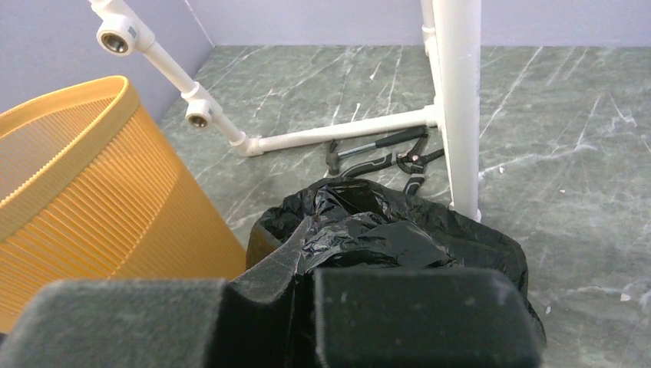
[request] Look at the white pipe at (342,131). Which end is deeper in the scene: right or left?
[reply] Left
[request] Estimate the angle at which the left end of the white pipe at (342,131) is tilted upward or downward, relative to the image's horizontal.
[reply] Down by 10°
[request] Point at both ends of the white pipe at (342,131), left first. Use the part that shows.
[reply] (253,146) and (433,116)
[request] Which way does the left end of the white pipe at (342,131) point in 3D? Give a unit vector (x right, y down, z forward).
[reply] x=-0.94, y=0.11, z=0.33
